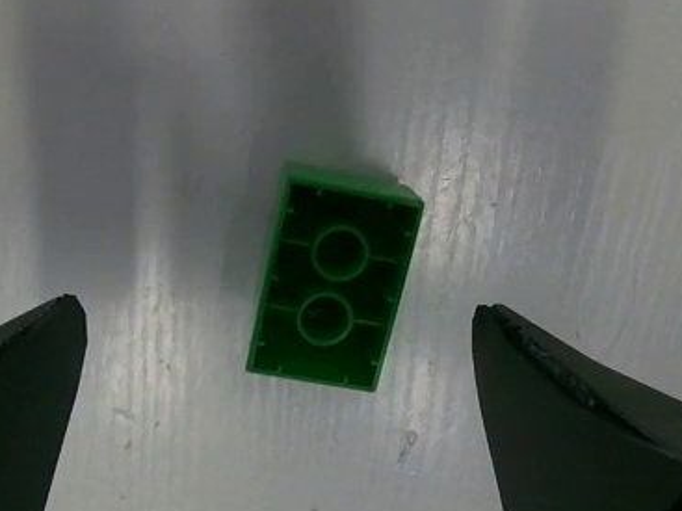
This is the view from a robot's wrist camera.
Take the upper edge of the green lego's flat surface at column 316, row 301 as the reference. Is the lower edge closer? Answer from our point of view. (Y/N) N
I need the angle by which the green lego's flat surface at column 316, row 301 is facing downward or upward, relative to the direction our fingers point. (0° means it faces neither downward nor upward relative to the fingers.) Up by 37 degrees.
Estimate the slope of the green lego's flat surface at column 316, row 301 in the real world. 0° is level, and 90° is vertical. 3 degrees.
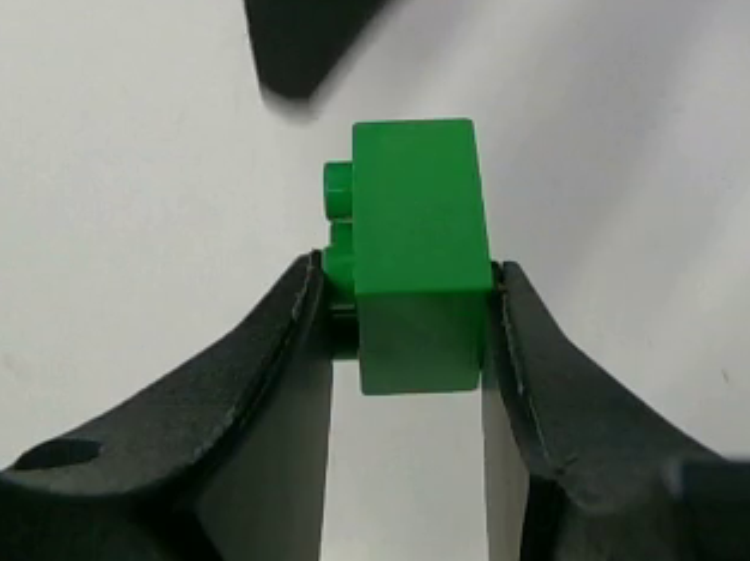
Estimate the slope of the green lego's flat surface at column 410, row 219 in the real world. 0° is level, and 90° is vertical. 11 degrees.
